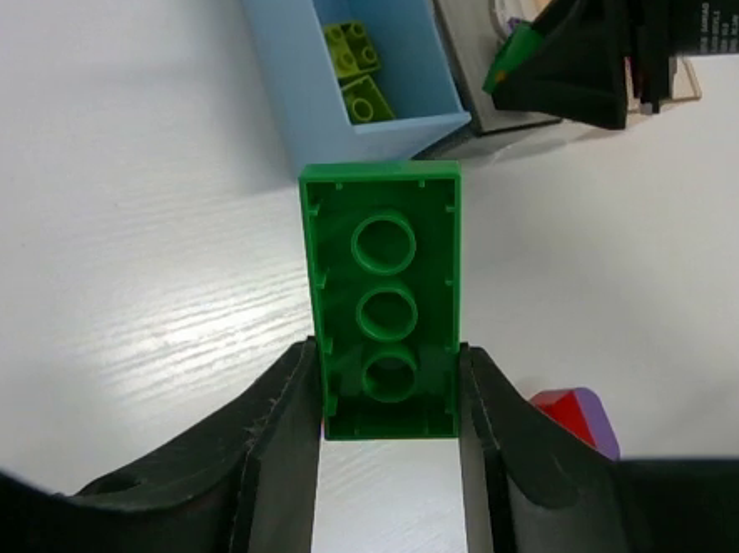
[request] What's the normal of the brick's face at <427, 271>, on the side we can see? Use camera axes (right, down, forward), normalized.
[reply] [-0.04, 0.40, -0.92]
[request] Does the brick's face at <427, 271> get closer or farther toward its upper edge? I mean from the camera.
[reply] Closer
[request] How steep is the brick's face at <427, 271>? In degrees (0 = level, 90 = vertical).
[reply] 47°
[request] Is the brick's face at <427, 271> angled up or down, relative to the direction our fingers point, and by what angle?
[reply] Up by 26°
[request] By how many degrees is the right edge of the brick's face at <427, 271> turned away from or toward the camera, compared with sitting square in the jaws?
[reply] Away from the camera by 2°
